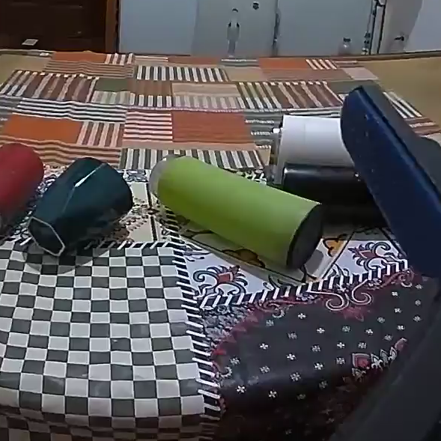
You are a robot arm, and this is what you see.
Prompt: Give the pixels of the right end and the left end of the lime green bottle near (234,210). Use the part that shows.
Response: (317,247) and (153,167)

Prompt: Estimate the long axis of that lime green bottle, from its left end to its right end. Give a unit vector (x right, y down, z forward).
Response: x=0.75, y=0.43, z=-0.50

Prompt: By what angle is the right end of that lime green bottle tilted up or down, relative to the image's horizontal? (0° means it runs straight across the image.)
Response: 26° down

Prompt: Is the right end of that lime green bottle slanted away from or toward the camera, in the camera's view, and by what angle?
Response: 30° toward

